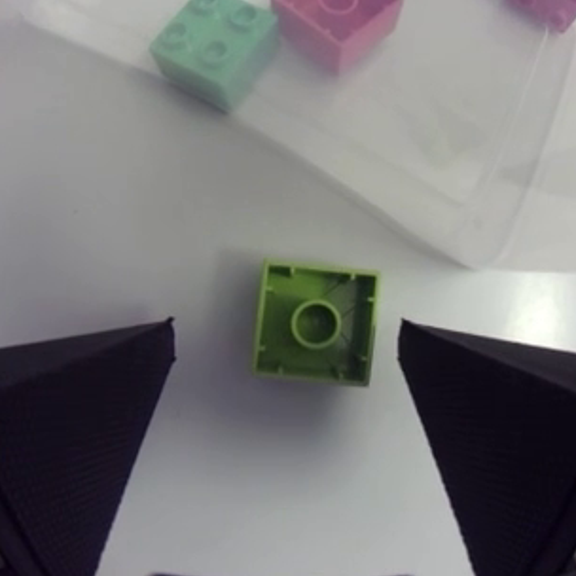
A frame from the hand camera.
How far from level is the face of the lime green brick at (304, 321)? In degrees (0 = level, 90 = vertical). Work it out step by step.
Normal (right, down, forward): x=0.01, y=-0.04, z=-1.00
Up: x=-0.01, y=-0.04, z=-1.00
Result: 1°
